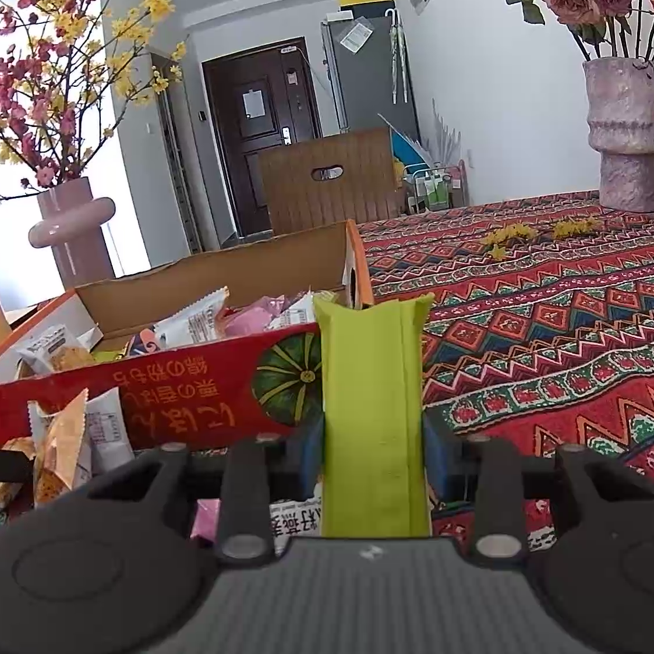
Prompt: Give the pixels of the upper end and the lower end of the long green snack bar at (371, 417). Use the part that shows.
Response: (368, 295) and (374, 538)

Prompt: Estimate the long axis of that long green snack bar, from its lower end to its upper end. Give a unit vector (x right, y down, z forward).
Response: x=0.04, y=-0.81, z=0.58

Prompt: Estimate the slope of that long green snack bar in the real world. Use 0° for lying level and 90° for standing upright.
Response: 29 degrees

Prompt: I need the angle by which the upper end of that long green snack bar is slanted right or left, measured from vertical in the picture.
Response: Left by 2 degrees

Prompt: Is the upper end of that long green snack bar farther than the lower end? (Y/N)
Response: Y

